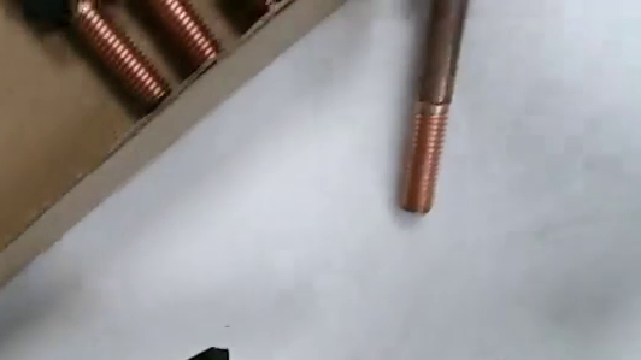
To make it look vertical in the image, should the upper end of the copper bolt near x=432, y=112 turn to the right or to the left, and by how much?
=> turn it left by 10°
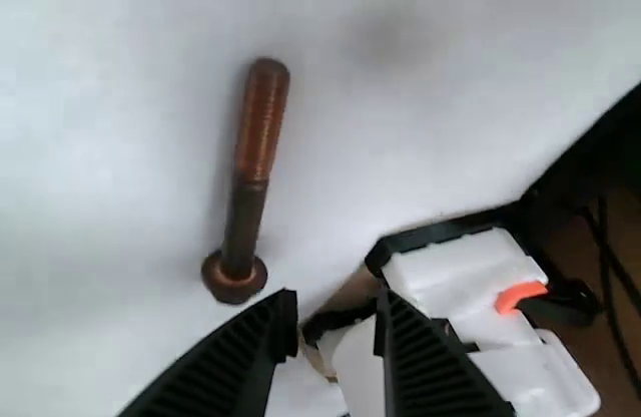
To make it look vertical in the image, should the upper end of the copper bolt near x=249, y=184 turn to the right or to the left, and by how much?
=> turn it left by 9°
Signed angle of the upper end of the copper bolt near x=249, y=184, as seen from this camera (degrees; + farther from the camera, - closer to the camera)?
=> -42
